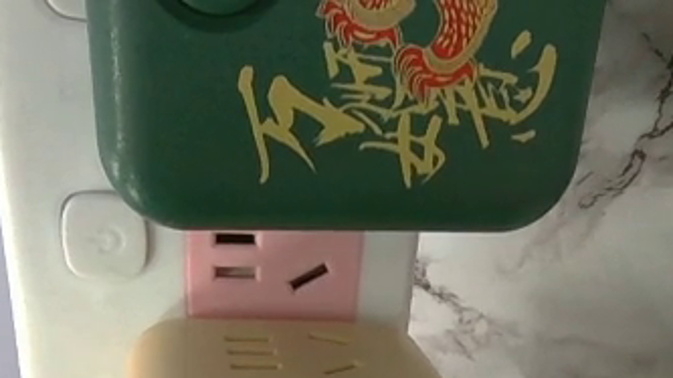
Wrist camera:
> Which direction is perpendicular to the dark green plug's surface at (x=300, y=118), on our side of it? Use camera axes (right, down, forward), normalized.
[0.08, 0.08, -0.99]
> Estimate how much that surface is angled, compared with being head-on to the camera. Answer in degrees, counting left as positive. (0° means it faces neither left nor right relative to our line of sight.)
-2
